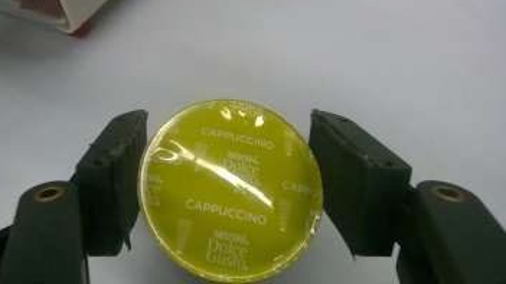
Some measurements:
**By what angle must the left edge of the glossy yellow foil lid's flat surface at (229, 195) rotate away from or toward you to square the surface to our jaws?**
0°

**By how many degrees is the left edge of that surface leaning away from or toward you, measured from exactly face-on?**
toward me by 6°

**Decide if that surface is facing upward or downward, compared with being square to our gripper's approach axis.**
upward

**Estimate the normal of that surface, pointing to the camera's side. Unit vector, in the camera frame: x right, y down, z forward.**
x=0.16, y=-0.25, z=-0.95

